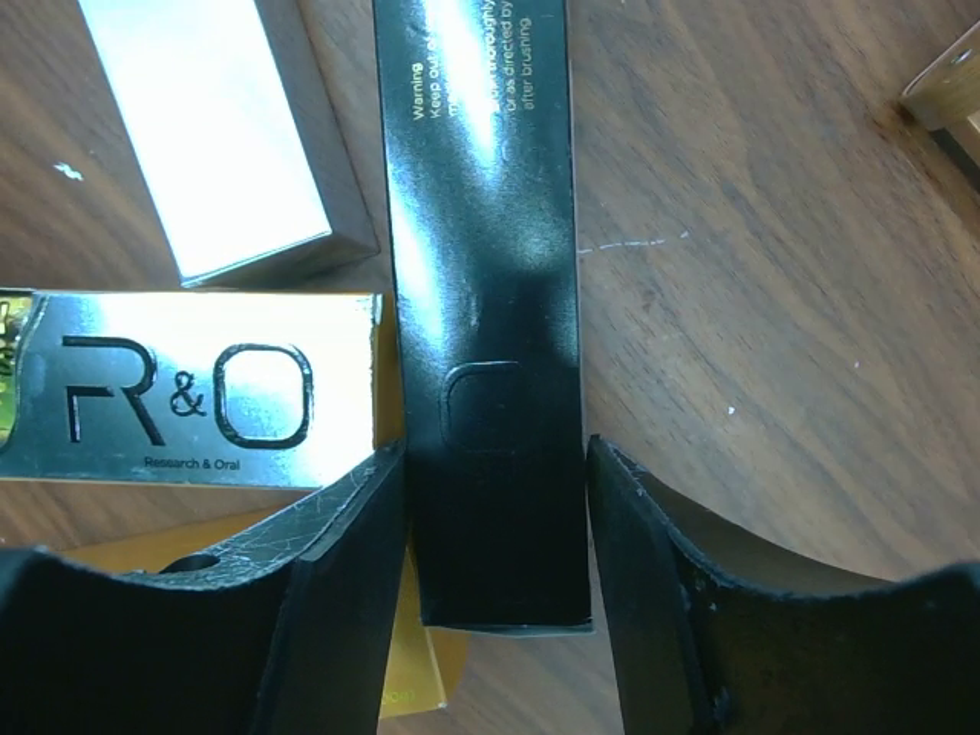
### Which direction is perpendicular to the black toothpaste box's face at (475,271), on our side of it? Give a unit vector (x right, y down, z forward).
x=-0.07, y=0.10, z=-0.99

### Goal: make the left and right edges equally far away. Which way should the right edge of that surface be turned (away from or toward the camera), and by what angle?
turn it 5 degrees away from the camera

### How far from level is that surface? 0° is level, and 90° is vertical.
0 degrees

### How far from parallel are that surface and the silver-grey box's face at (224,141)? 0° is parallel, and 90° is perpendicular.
1 degree

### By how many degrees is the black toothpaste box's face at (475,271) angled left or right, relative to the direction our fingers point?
4 degrees left

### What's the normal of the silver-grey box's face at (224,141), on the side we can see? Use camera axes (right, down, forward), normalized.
x=-0.06, y=0.11, z=-0.99

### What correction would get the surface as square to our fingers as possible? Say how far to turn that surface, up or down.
turn it 43 degrees down

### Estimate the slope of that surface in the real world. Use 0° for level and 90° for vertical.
1 degree

